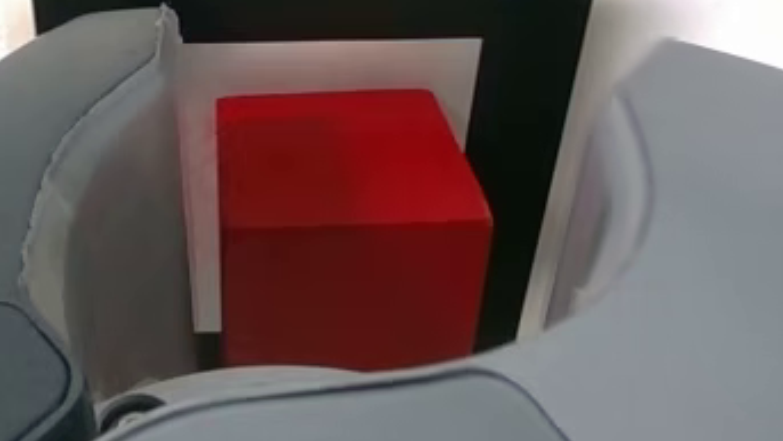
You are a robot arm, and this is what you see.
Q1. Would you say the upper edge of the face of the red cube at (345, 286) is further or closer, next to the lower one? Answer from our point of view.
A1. closer

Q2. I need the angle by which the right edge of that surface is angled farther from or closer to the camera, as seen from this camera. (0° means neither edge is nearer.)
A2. 11 deg farther

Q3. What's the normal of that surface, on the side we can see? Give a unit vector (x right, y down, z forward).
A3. (0.21, 0.51, -0.84)

